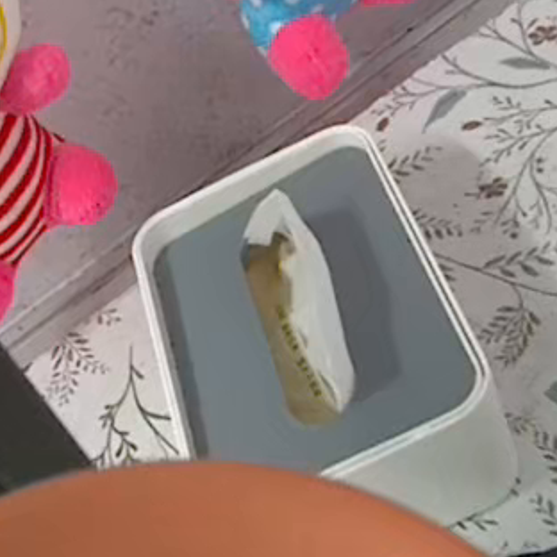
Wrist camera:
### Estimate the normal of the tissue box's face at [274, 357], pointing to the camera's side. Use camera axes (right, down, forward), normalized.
(-0.39, -0.64, -0.67)

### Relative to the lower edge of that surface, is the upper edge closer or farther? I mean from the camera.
farther

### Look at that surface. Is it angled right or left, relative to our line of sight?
left

